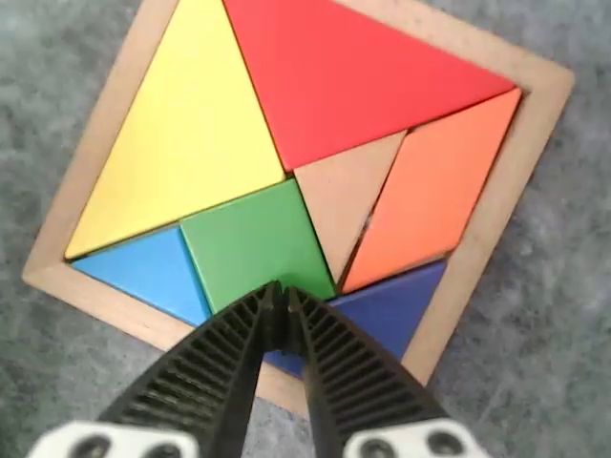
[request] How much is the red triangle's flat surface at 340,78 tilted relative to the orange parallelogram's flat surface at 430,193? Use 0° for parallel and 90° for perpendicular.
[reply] 1 deg
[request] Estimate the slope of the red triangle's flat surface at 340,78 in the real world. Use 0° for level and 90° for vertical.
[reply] 1 deg
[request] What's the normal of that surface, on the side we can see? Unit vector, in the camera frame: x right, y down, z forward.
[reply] x=-0.06, y=0.03, z=-1.00
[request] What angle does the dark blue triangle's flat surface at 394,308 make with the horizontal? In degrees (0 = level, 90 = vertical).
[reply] 2 deg
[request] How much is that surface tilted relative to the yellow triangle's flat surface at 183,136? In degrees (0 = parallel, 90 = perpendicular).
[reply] 2 deg
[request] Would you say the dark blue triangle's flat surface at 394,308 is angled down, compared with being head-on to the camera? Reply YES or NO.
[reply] YES
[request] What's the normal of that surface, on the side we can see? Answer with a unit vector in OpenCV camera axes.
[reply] x=-0.06, y=0.07, z=-1.00
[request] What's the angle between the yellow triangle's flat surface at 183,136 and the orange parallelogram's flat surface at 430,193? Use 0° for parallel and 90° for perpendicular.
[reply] 1 deg
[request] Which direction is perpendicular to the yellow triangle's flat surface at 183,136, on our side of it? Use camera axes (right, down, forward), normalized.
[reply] x=-0.06, y=0.04, z=-1.00
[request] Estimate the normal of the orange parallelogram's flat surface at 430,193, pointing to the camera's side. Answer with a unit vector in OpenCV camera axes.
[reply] x=-0.05, y=0.04, z=-1.00
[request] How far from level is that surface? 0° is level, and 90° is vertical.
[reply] 0 deg
